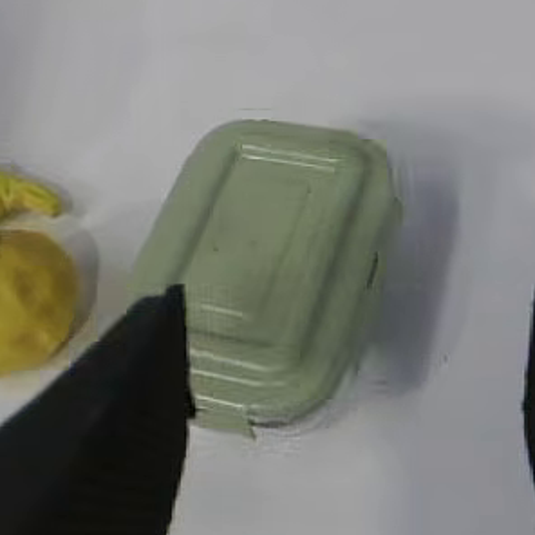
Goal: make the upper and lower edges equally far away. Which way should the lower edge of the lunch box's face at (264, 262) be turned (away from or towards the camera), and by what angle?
Turn it away from the camera by 32 degrees.
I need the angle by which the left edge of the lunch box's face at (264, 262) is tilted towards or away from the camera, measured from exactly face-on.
Away from the camera by 12 degrees.
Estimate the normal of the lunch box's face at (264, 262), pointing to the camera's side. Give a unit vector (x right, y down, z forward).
[-0.18, -0.52, -0.84]
